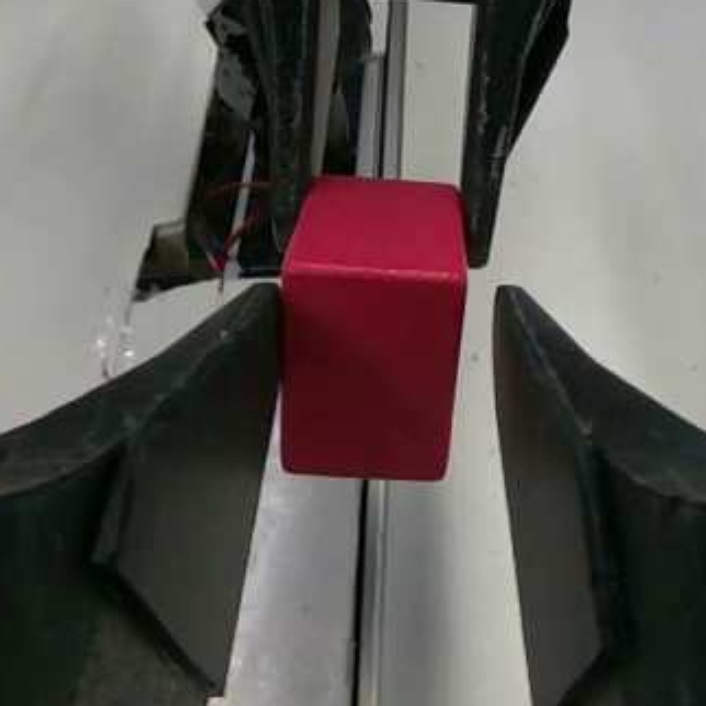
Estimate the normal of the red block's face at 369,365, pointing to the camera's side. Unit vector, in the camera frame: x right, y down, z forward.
[-0.05, 0.56, -0.83]
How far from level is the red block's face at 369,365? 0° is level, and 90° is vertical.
65 degrees
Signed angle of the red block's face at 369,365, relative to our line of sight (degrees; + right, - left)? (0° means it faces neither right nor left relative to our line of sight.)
-3
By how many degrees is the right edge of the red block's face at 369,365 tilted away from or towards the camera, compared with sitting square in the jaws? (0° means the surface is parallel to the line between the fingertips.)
away from the camera by 1 degree
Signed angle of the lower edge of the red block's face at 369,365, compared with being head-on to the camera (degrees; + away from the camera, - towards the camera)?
35
